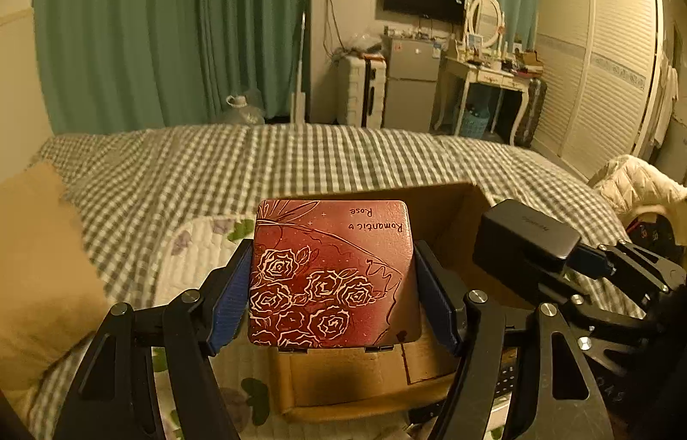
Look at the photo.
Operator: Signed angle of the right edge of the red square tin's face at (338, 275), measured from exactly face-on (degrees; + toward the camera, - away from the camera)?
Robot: -8
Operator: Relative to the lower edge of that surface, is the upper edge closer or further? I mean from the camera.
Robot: further
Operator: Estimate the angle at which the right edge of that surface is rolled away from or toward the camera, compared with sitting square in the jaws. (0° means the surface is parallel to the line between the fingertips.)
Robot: 6 degrees away from the camera
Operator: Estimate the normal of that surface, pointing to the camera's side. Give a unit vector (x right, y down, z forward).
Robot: x=0.15, y=-0.37, z=-0.92
